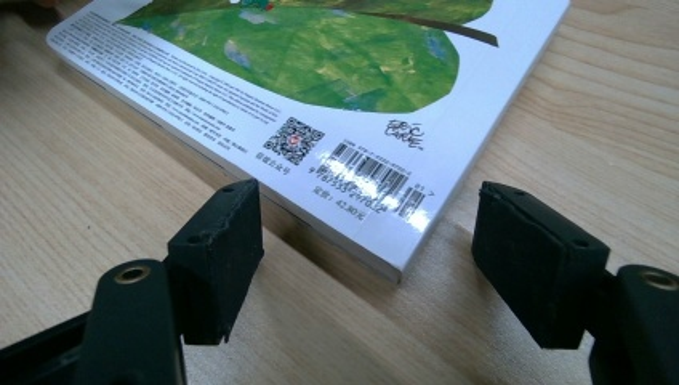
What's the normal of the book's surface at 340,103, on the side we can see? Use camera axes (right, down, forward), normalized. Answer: [-0.09, -0.46, -0.88]
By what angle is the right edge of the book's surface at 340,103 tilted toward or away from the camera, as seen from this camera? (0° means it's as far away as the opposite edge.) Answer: Toward the camera by 7 deg
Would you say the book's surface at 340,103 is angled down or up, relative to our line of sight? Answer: Up
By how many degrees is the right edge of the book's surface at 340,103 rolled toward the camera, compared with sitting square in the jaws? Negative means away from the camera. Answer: 6
